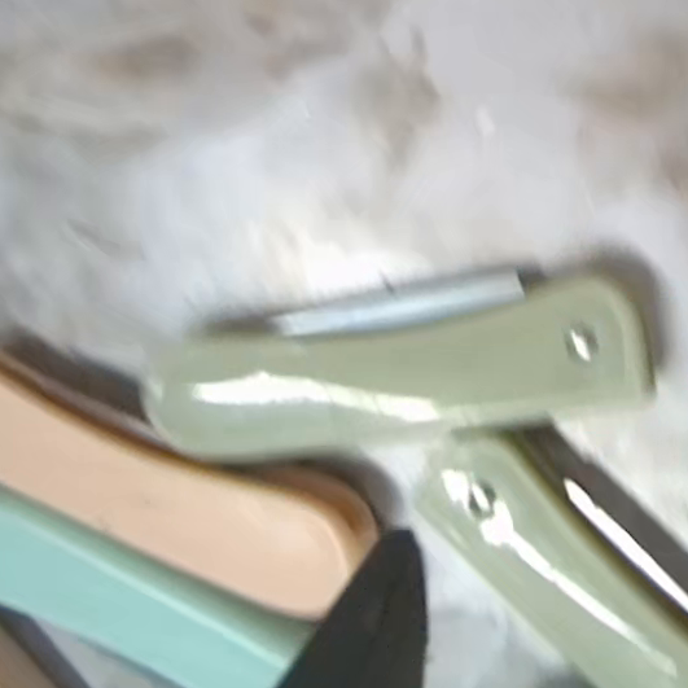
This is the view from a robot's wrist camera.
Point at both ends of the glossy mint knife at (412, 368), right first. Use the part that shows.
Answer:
(645, 321) and (144, 421)
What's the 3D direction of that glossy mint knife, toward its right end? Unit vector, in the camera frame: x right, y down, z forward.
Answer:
(0.85, -0.13, -0.51)
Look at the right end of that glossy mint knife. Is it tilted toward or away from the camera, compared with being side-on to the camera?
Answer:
Toward
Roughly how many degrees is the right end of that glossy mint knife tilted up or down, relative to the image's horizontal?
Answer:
Up by 11 degrees
